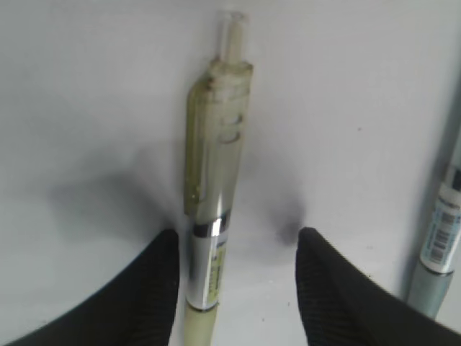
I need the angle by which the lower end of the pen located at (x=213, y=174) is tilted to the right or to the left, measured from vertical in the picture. Left by 5°.
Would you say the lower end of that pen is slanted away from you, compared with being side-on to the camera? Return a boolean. True
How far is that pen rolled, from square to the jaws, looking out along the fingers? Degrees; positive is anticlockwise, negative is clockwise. -5
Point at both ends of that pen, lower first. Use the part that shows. (x=197, y=345) and (x=227, y=11)
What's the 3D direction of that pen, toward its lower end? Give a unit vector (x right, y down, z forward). [-0.10, 0.87, 0.47]
